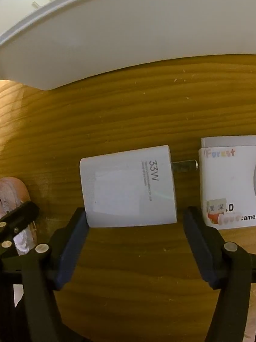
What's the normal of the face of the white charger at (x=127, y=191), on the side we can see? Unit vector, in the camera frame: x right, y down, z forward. x=-0.27, y=0.03, z=-0.96
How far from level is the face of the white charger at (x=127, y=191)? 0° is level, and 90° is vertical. 1 degree
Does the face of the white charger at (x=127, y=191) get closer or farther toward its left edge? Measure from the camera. farther
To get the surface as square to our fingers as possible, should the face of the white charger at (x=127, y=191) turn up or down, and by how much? turn it down by 16 degrees
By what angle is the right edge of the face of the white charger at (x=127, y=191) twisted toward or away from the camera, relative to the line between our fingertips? toward by 13 degrees
